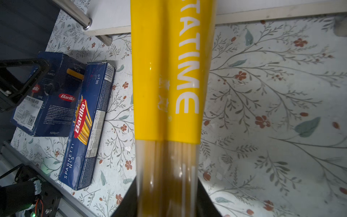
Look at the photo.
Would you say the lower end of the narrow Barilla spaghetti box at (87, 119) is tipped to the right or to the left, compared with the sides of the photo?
to the left
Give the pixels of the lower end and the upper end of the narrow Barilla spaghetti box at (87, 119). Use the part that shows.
(71, 190) and (101, 60)
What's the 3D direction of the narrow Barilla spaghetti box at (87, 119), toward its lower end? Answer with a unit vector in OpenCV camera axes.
[-0.14, 0.98, -0.15]
